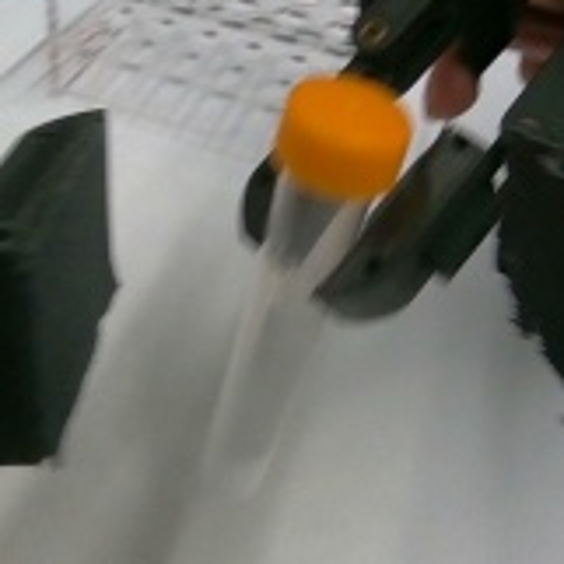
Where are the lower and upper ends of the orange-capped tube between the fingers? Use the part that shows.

[224, 490] and [360, 76]

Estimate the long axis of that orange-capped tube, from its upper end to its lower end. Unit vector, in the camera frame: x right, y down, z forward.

x=-0.22, y=0.67, z=0.71

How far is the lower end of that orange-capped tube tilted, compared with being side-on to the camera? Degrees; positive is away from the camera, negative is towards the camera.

49

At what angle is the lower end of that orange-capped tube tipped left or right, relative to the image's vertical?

18° left

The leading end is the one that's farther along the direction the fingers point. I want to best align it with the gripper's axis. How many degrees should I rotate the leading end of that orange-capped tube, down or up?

Turn it 72° up

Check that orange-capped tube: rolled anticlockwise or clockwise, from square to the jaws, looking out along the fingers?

Clockwise

